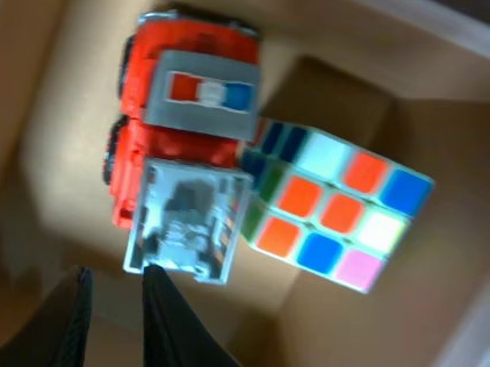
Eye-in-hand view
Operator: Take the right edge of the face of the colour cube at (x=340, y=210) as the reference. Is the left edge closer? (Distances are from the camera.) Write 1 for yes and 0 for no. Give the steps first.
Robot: Normal (right, down, forward): (0.27, 0.25, -0.93)
Result: 1
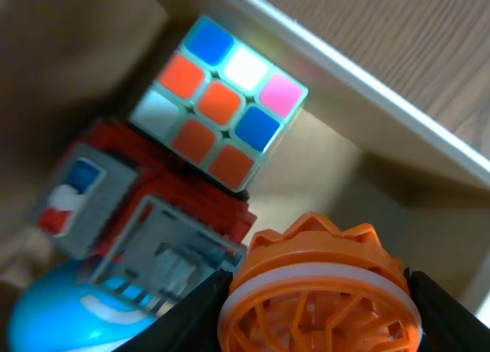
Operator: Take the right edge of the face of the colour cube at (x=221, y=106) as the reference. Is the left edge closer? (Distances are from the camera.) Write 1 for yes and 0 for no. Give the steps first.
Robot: Normal (right, down, forward): (-0.12, -0.01, -0.99)
Result: 0
